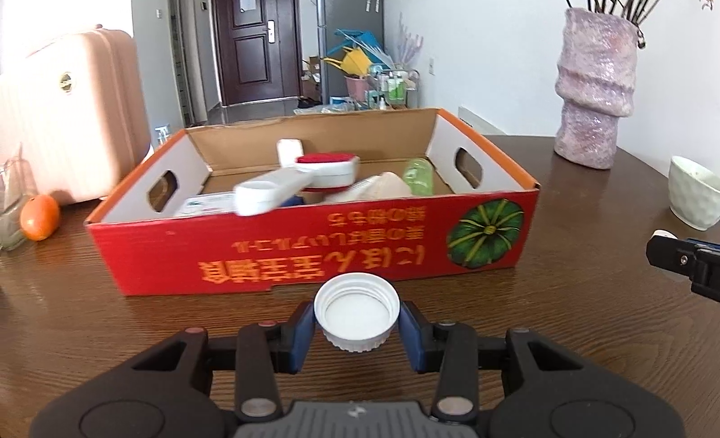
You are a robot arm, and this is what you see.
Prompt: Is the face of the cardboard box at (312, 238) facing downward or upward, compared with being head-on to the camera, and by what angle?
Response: down by 38°

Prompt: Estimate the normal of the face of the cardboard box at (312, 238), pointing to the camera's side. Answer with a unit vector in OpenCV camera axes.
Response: [0.11, 0.56, -0.82]

